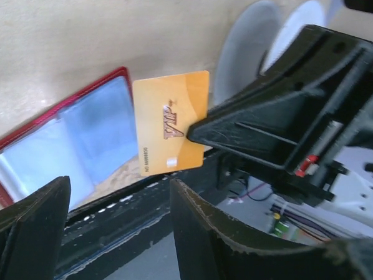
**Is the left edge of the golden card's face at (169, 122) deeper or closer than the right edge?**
Closer.

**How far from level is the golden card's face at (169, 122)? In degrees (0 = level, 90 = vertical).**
25 degrees.

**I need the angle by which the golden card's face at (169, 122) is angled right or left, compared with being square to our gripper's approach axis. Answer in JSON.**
{"direction": "right", "degrees": 16}

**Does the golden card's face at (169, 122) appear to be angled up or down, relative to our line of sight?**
Down.

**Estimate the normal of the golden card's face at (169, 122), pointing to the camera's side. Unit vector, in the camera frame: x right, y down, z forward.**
x=0.42, y=0.50, z=-0.76

